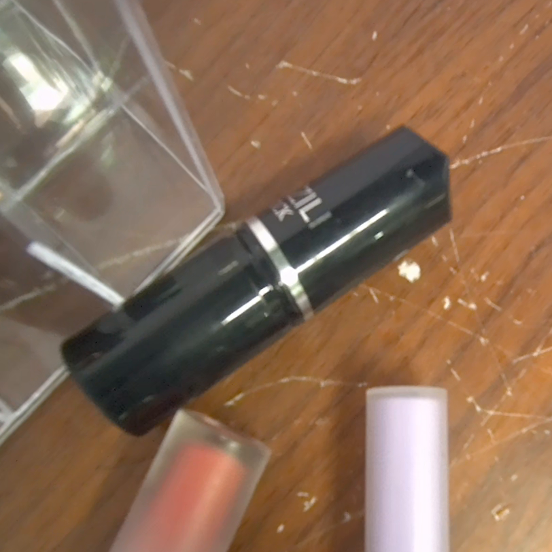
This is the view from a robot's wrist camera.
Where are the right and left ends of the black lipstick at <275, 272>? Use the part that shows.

<447, 158> and <87, 398>

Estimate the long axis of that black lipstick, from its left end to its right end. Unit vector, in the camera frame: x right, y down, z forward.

(0.84, -0.54, 0.07)

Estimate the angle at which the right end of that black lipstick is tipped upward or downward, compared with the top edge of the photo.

34° up.

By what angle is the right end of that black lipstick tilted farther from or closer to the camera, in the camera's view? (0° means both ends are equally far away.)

5° farther.

